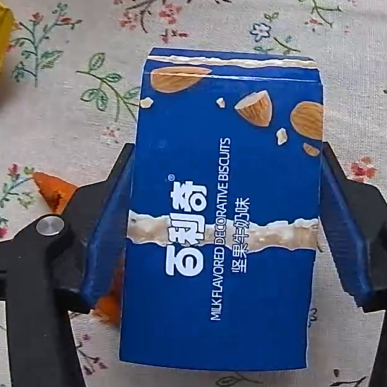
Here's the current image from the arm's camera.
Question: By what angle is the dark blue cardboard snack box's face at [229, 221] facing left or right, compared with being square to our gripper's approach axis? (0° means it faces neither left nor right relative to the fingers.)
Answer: 3° right

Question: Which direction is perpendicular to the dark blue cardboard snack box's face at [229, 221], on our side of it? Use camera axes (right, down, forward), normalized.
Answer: (-0.04, 0.00, -1.00)

